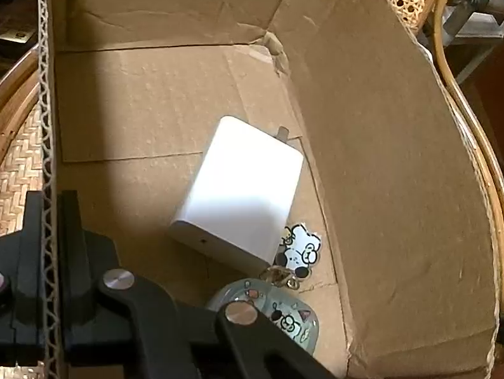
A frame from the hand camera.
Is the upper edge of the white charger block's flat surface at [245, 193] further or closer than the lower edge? further
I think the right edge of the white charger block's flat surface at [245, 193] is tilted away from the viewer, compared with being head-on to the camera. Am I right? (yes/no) yes
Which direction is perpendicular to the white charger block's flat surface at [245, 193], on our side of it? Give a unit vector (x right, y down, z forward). [0.42, -0.33, -0.85]
